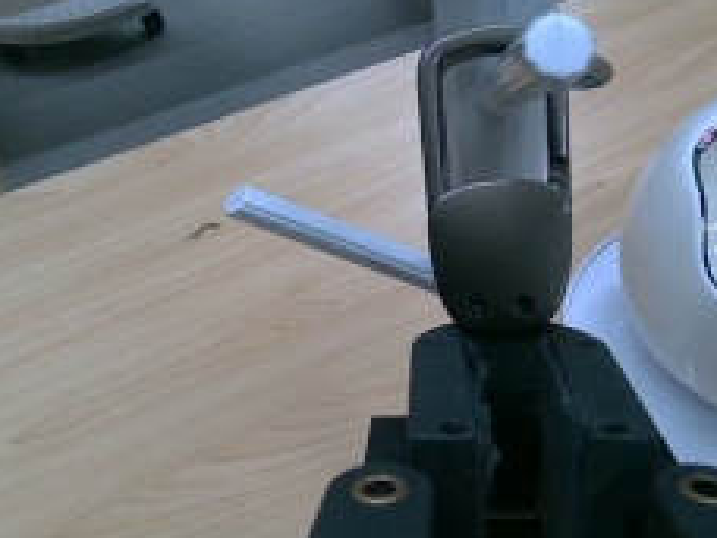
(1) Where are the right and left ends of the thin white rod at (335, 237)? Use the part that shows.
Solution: (438, 275) and (228, 196)
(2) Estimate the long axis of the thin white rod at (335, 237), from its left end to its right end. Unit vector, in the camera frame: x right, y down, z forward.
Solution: x=0.90, y=0.32, z=0.30
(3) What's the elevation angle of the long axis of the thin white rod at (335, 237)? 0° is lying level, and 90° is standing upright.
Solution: 32 deg
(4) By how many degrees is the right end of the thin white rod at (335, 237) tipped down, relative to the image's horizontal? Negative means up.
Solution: 21
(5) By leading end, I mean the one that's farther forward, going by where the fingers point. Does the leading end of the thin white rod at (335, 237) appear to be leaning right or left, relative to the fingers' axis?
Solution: right
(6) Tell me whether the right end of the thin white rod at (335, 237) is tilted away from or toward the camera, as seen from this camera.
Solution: away
